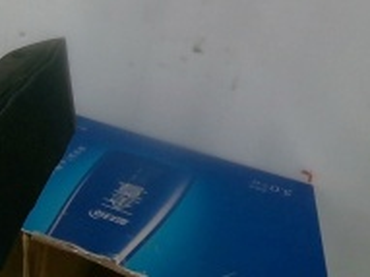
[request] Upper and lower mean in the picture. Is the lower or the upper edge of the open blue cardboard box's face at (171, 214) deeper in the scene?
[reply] The upper edge
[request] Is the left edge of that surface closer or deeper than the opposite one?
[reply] Closer
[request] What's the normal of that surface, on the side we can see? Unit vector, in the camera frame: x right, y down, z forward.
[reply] x=0.24, y=-0.90, z=-0.37
